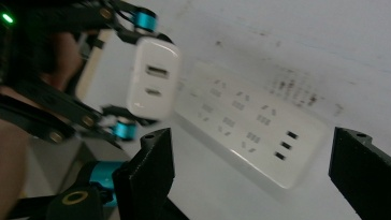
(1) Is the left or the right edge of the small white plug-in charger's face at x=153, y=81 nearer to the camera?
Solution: Left
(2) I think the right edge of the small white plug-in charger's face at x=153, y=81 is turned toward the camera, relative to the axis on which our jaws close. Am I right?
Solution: Nope
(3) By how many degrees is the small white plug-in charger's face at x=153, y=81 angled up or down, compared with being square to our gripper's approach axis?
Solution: Up by 6 degrees
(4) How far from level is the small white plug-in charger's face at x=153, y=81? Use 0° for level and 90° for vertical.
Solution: 60 degrees
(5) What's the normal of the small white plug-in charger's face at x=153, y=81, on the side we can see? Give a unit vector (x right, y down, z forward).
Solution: [0.32, 0.12, -0.94]
